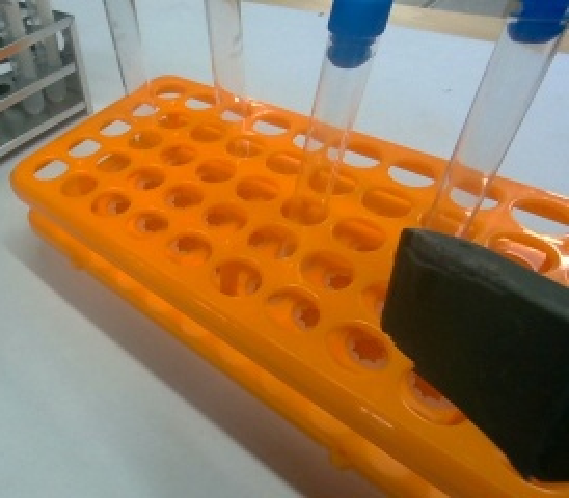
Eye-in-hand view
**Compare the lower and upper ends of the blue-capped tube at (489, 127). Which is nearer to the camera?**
the upper end

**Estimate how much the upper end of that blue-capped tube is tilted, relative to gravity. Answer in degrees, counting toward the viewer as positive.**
-7

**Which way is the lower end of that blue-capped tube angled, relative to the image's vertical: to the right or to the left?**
to the left

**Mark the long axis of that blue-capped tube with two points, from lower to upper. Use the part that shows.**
(446, 232) and (545, 0)

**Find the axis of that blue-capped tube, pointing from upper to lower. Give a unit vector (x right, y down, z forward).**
[-0.10, 0.78, 0.62]

